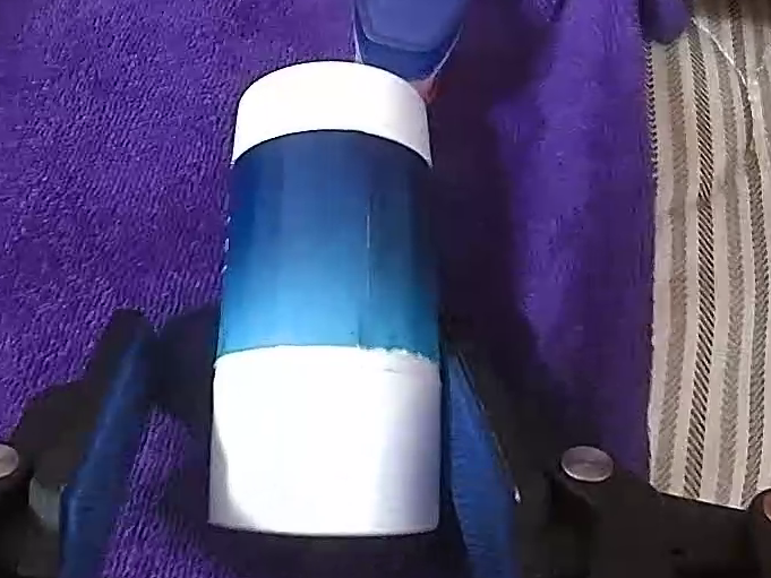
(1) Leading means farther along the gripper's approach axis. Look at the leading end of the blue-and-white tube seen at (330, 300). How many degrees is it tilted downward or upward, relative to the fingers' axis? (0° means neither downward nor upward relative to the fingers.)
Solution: 48 degrees up
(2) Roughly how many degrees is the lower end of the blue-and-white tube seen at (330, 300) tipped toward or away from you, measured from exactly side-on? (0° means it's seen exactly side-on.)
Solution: 17 degrees toward
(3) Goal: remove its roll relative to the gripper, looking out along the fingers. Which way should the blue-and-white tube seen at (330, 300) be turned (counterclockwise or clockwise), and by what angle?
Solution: 0 degrees
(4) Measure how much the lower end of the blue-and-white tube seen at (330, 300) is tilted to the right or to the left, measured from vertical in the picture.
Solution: 1 degree right
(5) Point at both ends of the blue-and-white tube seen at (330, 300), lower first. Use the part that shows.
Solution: (333, 537) and (323, 62)
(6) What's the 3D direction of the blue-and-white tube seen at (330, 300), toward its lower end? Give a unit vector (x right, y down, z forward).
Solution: (0.05, 0.96, -0.27)
